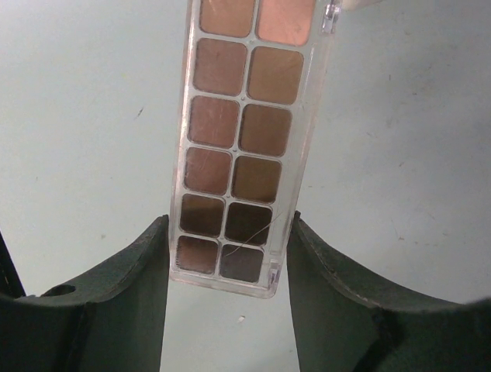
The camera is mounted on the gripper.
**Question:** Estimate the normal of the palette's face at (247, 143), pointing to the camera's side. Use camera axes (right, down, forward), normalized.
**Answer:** [-0.08, 0.30, -0.95]

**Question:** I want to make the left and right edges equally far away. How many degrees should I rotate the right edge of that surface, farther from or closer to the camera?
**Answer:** turn it 4° farther from the camera

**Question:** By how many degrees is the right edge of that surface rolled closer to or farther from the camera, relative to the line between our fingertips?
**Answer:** 7° closer to the camera

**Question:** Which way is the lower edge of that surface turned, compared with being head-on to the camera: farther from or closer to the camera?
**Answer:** farther from the camera

